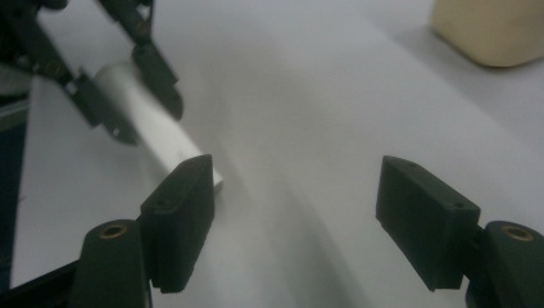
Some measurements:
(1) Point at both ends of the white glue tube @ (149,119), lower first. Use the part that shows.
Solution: (186,165) and (107,66)
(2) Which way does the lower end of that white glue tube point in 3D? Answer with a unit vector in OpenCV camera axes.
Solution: [0.65, 0.74, -0.18]
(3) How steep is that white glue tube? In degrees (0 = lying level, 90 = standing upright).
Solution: 17°
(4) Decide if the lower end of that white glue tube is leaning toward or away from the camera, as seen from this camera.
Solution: toward the camera
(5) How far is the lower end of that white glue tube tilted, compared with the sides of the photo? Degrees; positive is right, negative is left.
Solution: 39
